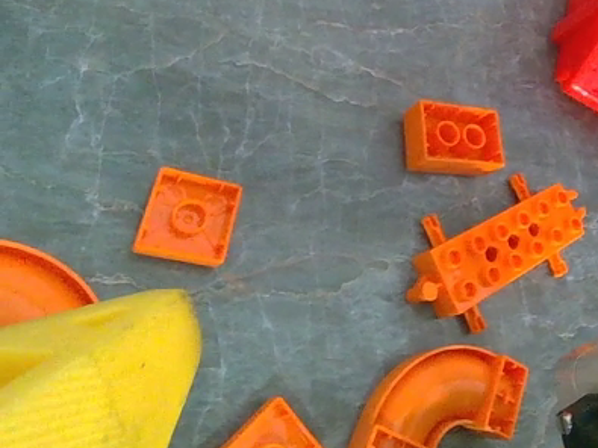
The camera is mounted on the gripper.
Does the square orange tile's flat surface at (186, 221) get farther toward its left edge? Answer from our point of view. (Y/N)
N
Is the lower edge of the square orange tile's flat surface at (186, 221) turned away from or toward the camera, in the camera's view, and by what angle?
toward by 8 degrees
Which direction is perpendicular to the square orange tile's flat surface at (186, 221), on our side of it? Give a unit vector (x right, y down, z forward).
[0.33, -0.13, -0.93]
